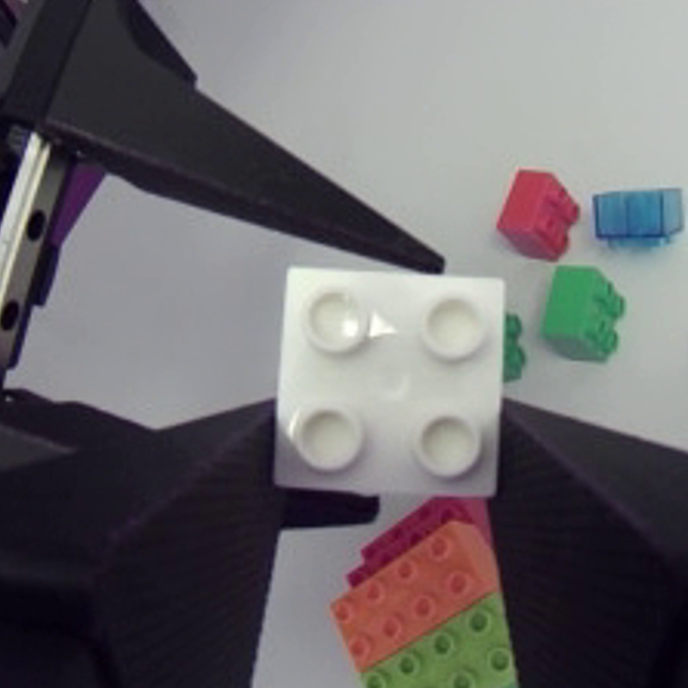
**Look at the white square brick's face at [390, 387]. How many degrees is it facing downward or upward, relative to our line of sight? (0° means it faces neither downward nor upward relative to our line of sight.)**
Downward by 5°.

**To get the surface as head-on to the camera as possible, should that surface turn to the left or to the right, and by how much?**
Turn it to the left by 4°.

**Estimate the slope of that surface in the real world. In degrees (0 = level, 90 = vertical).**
47°.

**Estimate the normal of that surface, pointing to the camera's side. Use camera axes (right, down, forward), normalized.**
x=0.01, y=0.02, z=-1.00

